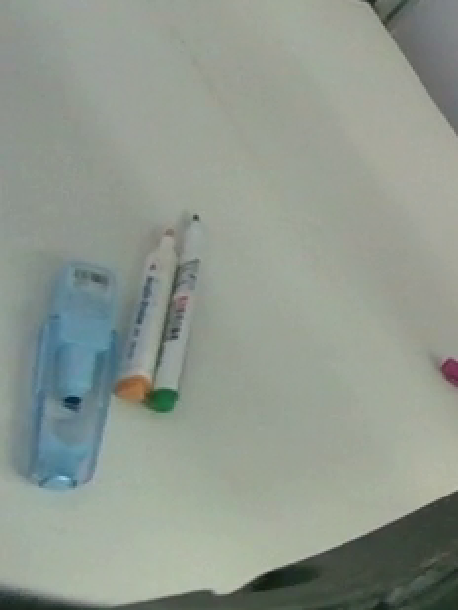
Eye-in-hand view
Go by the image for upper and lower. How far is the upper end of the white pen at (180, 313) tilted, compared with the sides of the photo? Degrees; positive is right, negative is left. 10
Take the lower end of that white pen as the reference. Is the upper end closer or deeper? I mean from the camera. deeper
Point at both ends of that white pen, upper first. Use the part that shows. (197, 216) and (162, 411)
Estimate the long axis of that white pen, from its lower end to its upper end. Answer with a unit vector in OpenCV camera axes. [0.08, -0.71, 0.70]
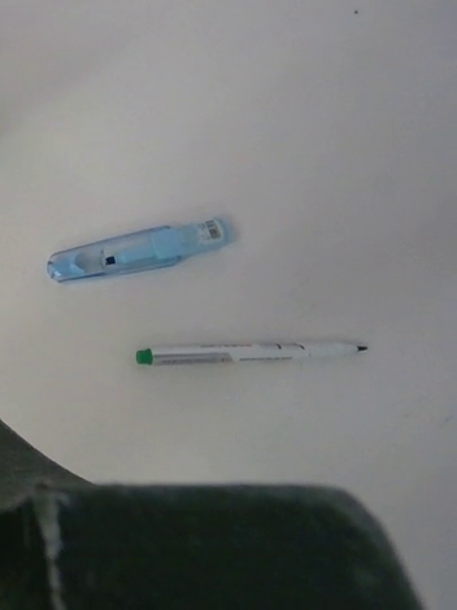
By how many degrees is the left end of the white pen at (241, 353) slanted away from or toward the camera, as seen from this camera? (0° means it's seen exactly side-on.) toward the camera by 25°
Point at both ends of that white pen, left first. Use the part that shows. (136, 356) and (366, 348)
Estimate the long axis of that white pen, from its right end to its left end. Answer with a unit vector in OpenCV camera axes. [-0.91, 0.05, -0.40]
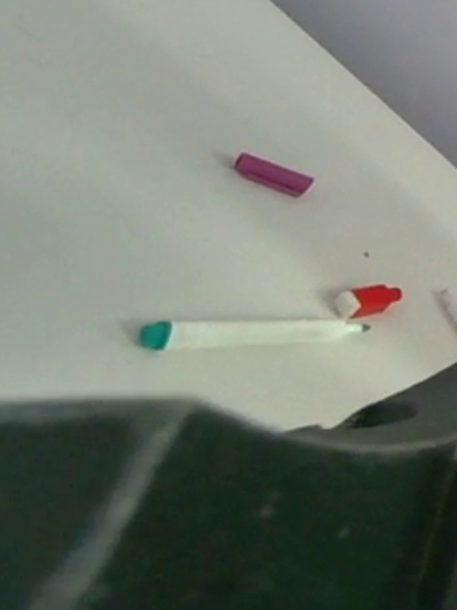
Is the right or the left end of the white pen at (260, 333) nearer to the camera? the left end
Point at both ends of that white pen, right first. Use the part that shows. (367, 329) and (138, 337)
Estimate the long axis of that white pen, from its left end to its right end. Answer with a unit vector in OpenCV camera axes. [0.84, 0.04, 0.54]
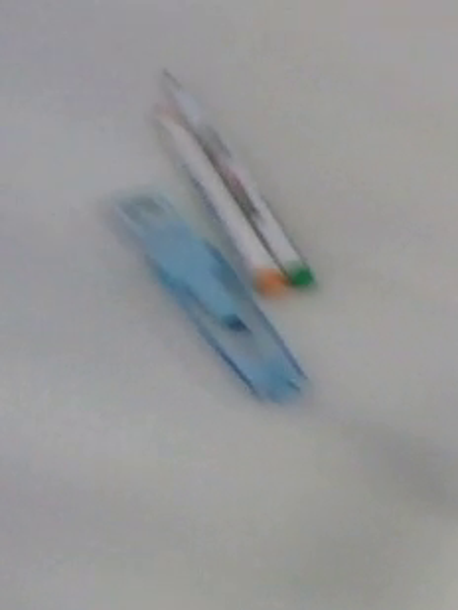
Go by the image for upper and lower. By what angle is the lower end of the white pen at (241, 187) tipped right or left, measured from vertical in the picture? right by 34°
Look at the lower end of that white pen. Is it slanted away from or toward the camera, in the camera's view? toward the camera
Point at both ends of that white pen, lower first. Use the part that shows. (306, 286) and (165, 73)
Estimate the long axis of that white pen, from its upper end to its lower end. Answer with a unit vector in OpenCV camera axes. [0.34, 0.70, -0.62]
